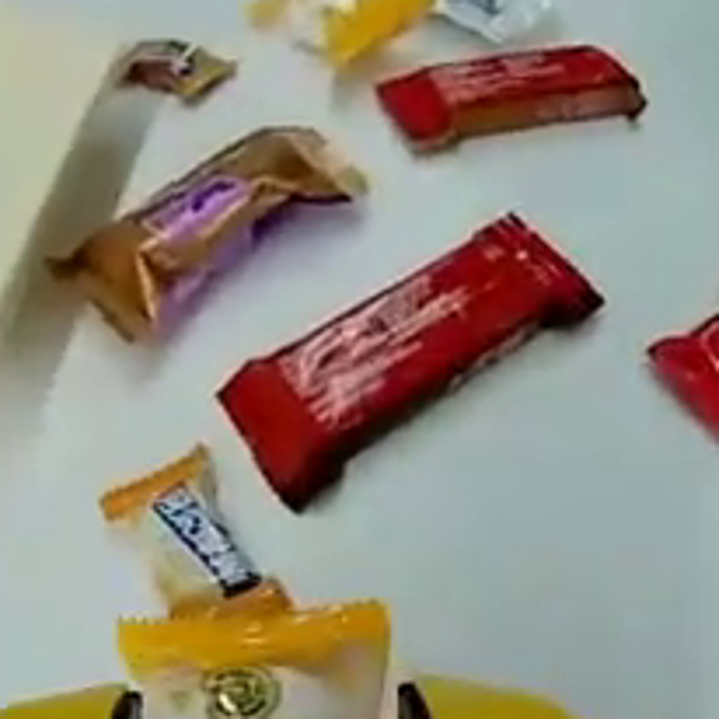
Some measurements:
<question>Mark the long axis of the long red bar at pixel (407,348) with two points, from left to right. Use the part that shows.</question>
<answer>(249,453) and (562,239)</answer>
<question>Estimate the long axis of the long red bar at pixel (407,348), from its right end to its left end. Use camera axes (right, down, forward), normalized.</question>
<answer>x=-0.79, y=0.53, z=-0.30</answer>
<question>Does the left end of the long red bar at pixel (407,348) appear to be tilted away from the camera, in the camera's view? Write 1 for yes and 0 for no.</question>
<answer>0</answer>
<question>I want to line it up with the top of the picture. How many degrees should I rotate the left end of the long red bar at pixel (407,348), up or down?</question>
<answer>turn it up by 34°</answer>
